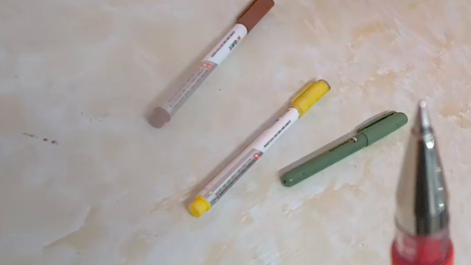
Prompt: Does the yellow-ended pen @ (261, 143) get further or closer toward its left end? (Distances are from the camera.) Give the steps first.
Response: Ends: left (190, 213); right (325, 81)
Axis, right to left (right, down, forward): [-0.62, 0.55, -0.56]
Result: Closer.

